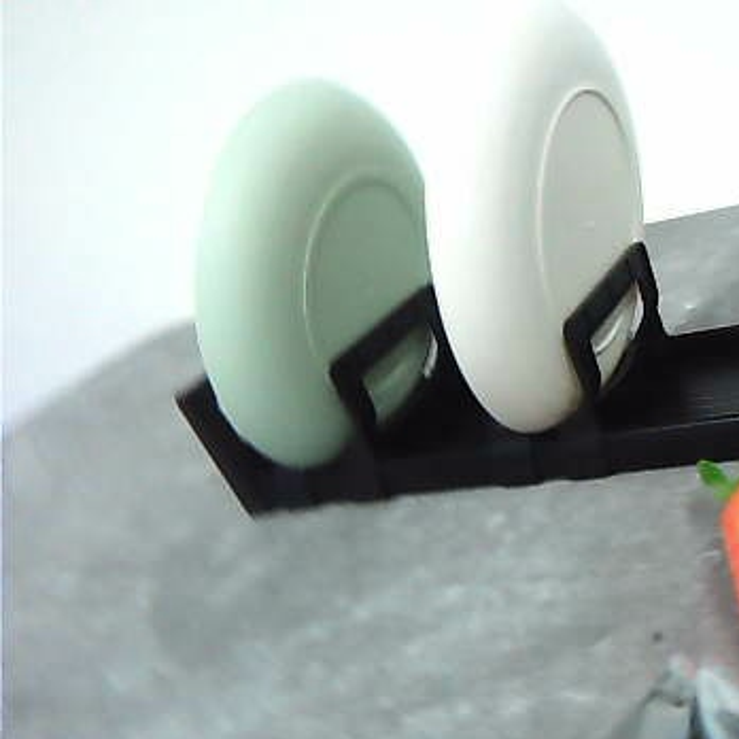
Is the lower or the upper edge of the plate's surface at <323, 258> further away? lower
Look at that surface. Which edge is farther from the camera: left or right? right
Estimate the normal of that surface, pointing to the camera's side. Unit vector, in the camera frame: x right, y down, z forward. [0.84, 0.17, -0.52]
